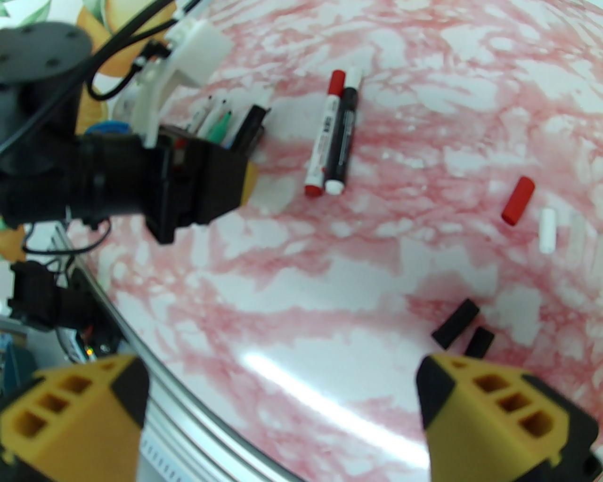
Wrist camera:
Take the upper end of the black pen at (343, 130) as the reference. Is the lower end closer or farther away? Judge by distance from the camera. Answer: Closer.
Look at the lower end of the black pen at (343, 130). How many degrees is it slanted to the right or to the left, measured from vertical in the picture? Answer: To the left by 10 deg.
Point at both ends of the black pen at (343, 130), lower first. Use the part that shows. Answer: (331, 194) and (354, 67)
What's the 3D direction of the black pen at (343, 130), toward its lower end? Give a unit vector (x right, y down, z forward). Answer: (-0.23, 0.95, -0.21)
